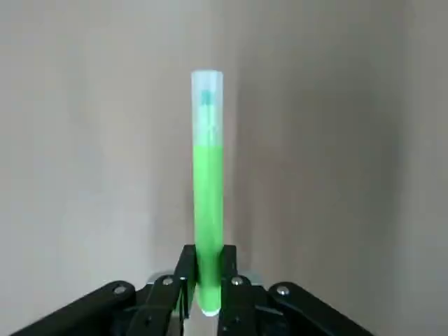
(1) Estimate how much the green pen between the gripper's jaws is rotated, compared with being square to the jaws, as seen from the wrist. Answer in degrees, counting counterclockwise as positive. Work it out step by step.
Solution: Ends: upper (207, 70); lower (210, 316)
Axis, lower to upper (right, down, forward): (0.00, -1.00, -0.10)
Fingers: (0.02, -0.11, 0.99)
Result: 0
